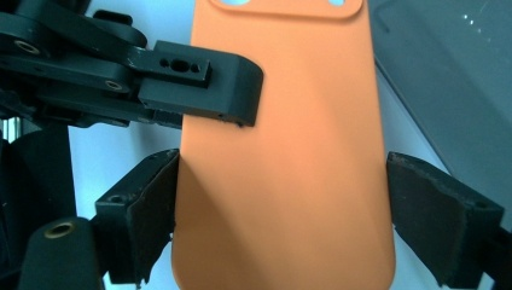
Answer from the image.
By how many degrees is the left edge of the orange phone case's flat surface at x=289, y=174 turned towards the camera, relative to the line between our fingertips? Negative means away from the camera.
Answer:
-1
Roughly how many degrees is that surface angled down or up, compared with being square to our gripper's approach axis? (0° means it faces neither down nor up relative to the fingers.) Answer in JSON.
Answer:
{"direction": "up", "degrees": 29}
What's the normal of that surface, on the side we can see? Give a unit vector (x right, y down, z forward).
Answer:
(0.00, -0.20, -0.98)
